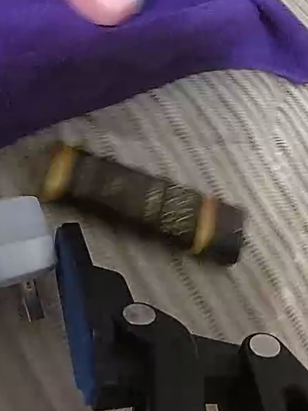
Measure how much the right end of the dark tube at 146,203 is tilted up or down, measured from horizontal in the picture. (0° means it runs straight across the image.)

down by 22°

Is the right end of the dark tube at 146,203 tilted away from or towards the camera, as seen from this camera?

away

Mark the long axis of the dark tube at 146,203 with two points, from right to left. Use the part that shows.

245,242 and 46,163

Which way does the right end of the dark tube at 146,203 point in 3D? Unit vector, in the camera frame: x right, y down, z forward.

x=0.90, y=0.36, z=0.26

